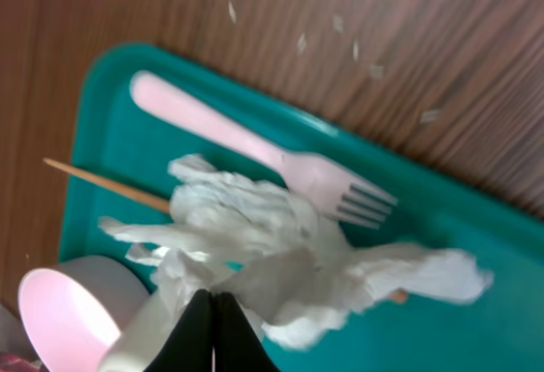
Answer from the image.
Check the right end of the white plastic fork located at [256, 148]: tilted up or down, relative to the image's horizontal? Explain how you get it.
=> Ends: right [387, 216]; left [130, 83]
Result: Down.
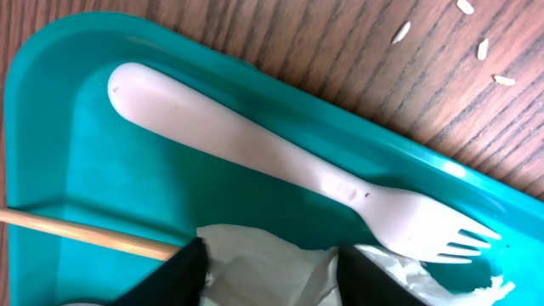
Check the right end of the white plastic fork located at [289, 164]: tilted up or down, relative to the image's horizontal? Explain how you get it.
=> Ends: right [490, 259]; left [109, 79]
Result: Down.
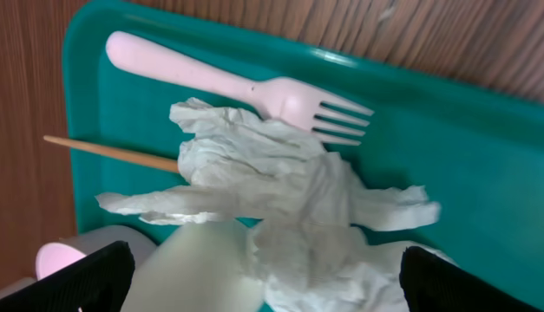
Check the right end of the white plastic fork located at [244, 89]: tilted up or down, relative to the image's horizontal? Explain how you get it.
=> Ends: right [367, 127]; left [105, 46]
Result: Down.
